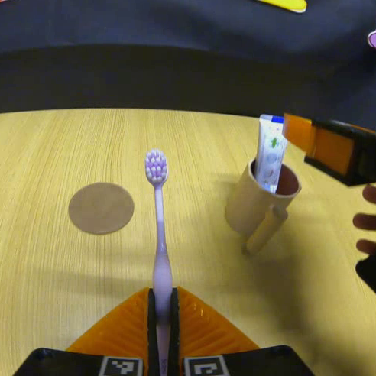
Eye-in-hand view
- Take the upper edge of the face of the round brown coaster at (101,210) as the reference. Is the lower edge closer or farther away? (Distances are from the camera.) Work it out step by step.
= Normal (right, down, forward): [0.20, -0.64, -0.74]
Result: Closer
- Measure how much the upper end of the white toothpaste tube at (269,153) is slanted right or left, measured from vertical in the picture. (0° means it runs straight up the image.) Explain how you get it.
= Ends: upper (272,115); lower (264,192)
Result: 6 degrees right
